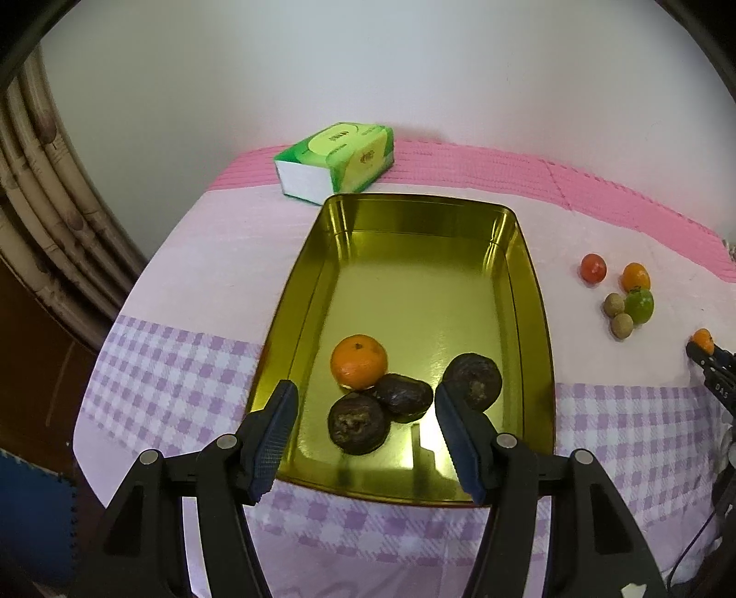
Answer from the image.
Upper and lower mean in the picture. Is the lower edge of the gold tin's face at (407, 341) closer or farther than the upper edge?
Closer.
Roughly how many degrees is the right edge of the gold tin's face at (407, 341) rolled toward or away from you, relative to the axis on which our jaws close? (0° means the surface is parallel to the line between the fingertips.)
Toward me by 6°.
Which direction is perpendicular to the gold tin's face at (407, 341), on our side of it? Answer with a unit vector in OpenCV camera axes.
x=-0.08, y=-0.58, z=-0.81
